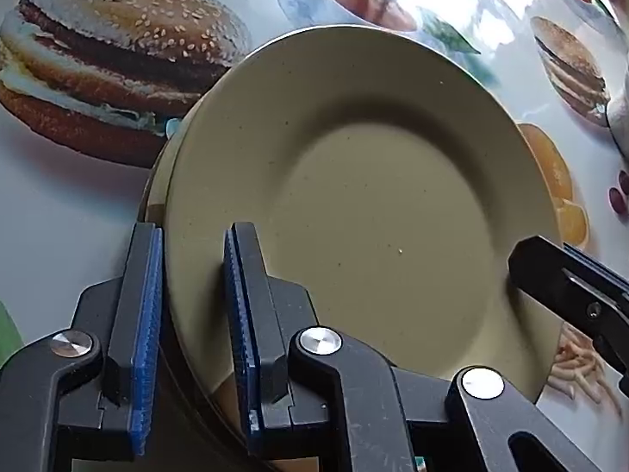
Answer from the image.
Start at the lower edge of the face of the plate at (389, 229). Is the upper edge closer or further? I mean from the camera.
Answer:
further
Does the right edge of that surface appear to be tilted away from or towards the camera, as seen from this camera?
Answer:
away
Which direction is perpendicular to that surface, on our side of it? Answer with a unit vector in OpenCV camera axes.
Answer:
x=0.47, y=-0.20, z=-0.86
